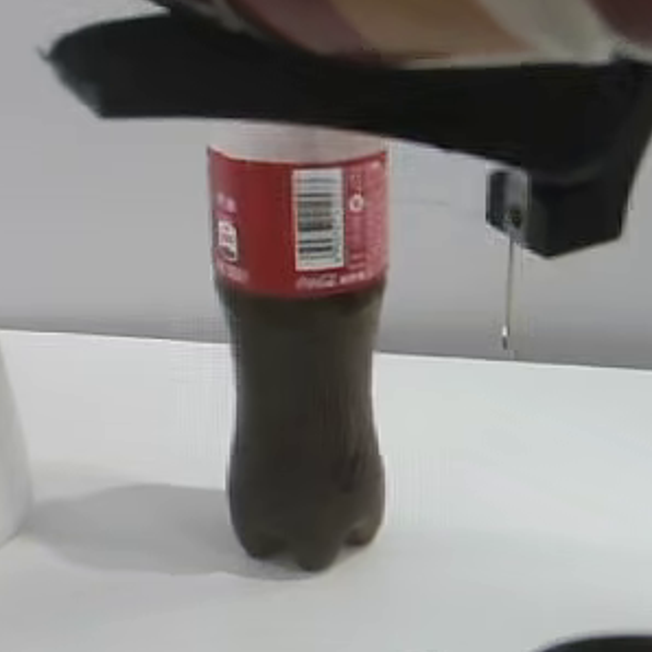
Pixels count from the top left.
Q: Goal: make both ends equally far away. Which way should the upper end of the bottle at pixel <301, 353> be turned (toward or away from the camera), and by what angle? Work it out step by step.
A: Ends: upper <300, 127>; lower <302, 570>
Axis, lower to upper (right, down, forward): (0.01, -0.93, -0.37)
Result: Turn it 24° away from the camera.
